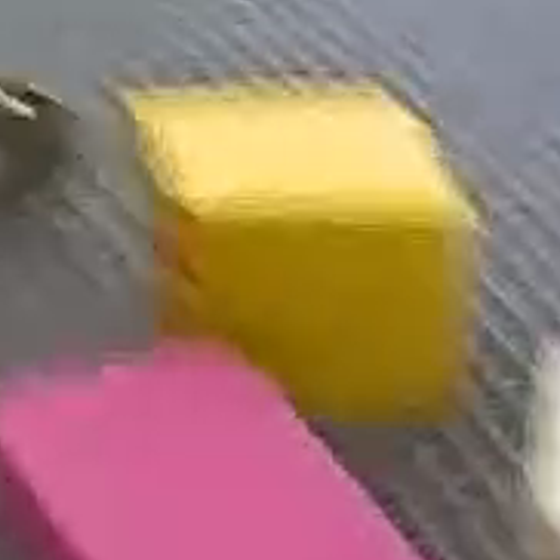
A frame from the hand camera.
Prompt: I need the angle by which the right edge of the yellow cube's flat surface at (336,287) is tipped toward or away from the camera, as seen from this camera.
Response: 10 deg away from the camera

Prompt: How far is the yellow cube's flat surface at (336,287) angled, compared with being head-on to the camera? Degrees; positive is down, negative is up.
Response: 20

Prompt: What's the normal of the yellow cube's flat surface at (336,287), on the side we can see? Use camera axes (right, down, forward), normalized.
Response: [0.15, 0.33, -0.93]

